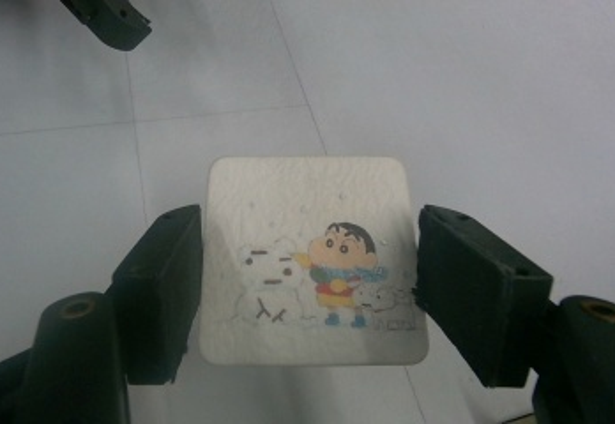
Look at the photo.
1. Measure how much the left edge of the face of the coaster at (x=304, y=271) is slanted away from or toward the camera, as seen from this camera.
Toward by 3 degrees
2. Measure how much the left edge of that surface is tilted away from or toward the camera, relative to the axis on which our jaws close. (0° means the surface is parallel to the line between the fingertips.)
Away by 1 degree
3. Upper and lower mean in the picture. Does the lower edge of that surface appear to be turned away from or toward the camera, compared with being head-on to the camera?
Toward
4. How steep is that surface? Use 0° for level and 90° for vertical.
11 degrees
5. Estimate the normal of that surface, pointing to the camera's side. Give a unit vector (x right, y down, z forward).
[0.06, -0.36, -0.93]
